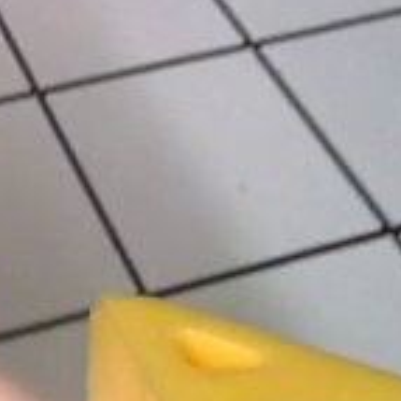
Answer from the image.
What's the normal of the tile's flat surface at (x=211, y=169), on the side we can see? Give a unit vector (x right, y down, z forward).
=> x=0.21, y=-0.60, z=-0.77
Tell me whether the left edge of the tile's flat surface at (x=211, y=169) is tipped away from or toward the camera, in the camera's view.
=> Toward
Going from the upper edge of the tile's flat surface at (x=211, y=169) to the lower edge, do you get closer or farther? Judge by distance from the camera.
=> Closer
